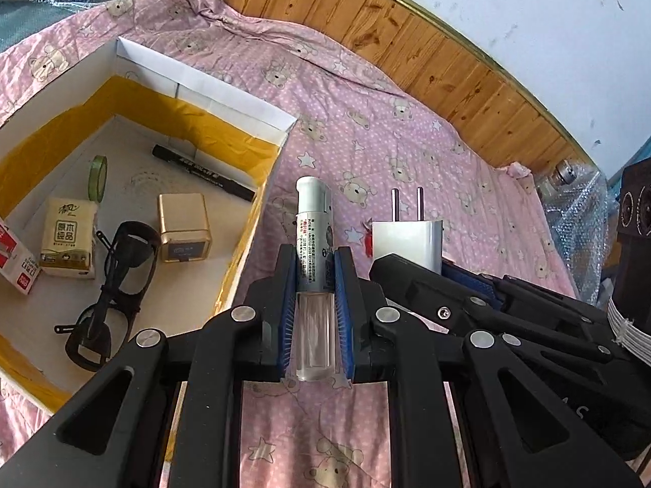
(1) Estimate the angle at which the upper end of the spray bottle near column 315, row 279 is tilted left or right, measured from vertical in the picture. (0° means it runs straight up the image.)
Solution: 0 degrees
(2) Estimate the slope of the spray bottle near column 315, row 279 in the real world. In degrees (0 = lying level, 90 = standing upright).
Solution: 16 degrees
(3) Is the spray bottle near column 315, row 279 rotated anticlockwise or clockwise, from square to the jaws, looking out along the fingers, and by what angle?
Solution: 0 degrees
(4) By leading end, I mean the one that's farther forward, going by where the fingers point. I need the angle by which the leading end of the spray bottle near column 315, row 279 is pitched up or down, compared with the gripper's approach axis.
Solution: Up by 50 degrees
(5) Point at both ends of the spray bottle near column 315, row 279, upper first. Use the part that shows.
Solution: column 315, row 176 and column 314, row 380
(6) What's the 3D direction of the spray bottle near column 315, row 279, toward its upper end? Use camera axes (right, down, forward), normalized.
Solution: [-0.01, -0.98, 0.20]
